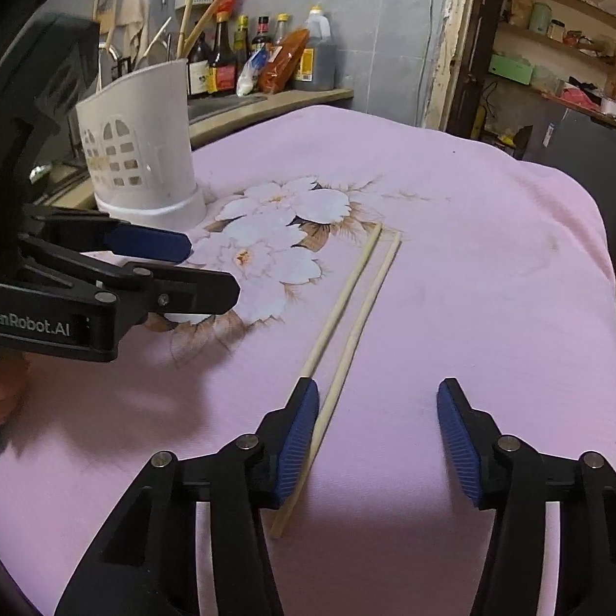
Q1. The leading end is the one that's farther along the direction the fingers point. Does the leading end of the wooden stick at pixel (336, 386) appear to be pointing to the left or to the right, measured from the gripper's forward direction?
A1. Right.

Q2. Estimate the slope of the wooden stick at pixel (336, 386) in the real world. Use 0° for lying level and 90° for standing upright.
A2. 1°.

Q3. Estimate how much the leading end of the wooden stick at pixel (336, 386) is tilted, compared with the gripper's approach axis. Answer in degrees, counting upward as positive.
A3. 32

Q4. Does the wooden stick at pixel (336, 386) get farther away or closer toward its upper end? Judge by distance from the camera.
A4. Farther away.

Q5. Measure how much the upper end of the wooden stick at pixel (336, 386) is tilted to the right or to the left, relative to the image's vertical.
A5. Right by 21°.

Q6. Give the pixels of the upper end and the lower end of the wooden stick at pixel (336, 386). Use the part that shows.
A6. (397, 231) and (278, 538)

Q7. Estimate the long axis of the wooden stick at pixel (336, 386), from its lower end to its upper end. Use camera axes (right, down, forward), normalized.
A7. [0.40, -0.70, 0.59]

